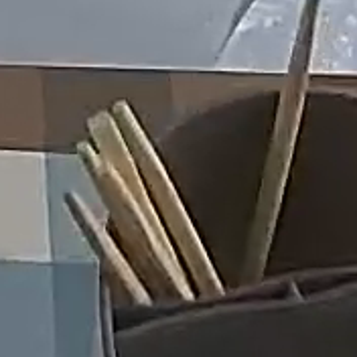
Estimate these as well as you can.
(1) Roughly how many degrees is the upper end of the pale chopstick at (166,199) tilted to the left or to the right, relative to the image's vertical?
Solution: 27 deg left
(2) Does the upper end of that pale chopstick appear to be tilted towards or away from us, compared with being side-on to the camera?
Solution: towards
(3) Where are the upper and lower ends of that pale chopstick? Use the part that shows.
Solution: (118,102) and (215,296)
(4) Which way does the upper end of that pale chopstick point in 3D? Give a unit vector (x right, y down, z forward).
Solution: x=-0.34, y=-0.69, z=-0.64
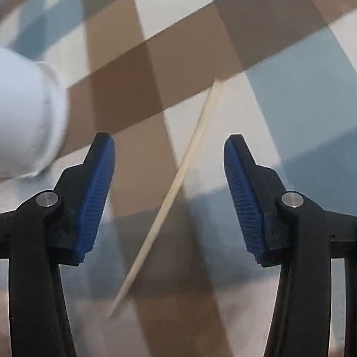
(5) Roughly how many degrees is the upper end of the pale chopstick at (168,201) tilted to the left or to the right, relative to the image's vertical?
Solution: 25 deg right
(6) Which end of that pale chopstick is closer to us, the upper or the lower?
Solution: upper
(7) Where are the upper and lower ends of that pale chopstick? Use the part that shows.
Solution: (220,81) and (110,316)
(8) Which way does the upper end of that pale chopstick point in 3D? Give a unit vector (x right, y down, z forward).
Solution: x=0.39, y=-0.90, z=-0.17
